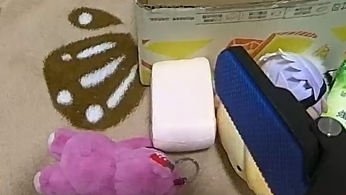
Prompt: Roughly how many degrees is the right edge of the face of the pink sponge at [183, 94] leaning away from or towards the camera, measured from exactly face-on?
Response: Away from the camera by 7 degrees

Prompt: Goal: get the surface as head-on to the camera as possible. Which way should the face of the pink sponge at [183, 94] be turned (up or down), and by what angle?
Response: Turn it down by 28 degrees

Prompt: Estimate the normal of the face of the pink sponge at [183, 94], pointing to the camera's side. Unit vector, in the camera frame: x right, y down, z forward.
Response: x=0.08, y=-0.46, z=-0.88

